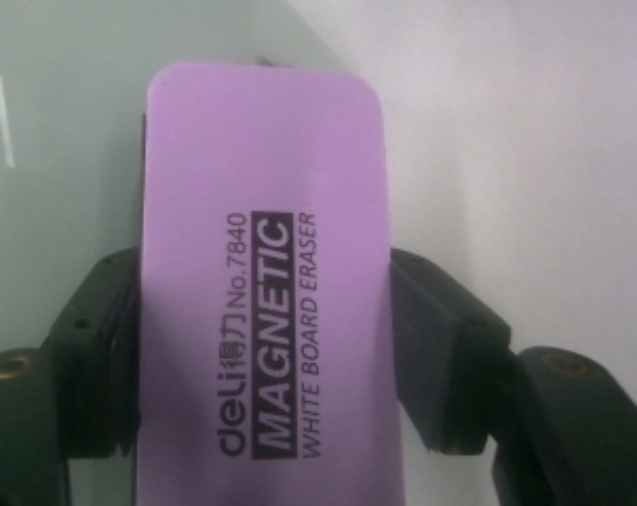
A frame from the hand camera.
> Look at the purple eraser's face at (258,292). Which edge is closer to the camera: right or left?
left
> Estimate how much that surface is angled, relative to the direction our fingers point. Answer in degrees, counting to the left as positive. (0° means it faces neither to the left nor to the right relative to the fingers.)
-7
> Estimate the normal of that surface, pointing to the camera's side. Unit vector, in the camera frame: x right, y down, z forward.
x=0.32, y=-0.13, z=-0.94
